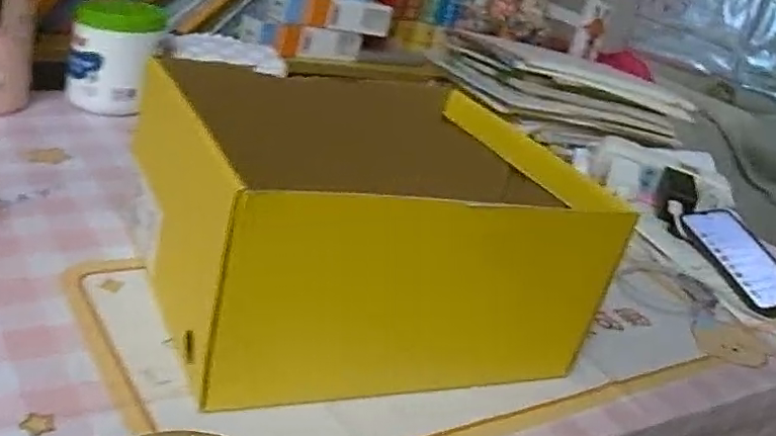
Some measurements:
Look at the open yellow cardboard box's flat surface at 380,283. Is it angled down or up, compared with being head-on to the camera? Down
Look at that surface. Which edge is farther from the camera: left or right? Right
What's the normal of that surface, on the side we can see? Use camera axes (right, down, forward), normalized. (0.43, 0.47, -0.77)
